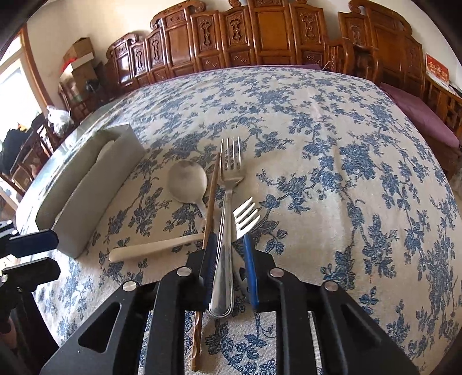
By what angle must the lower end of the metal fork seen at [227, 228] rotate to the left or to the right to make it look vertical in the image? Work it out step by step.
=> Ends: lower [221, 318]; upper [233, 137]
Result: turn it to the right by 4 degrees
